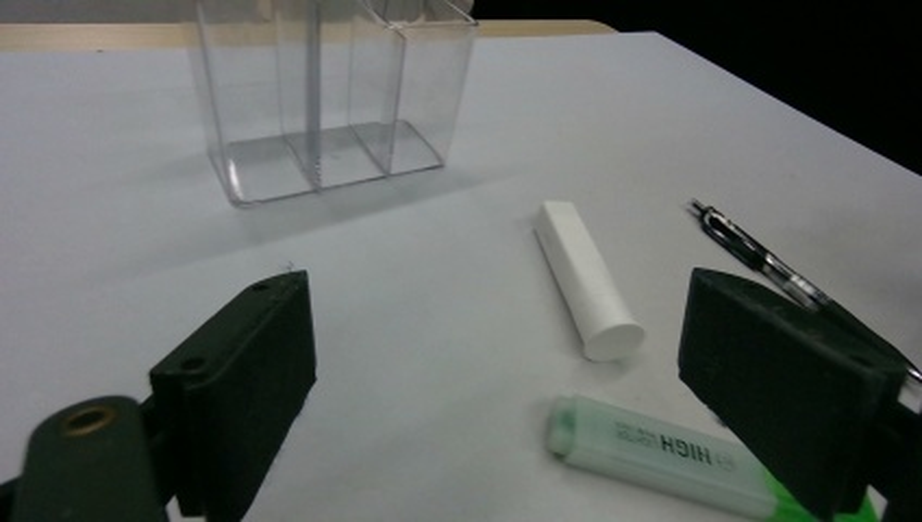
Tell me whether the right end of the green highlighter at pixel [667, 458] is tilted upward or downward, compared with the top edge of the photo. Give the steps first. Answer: Ends: right [815, 504]; left [550, 422]
Result: down
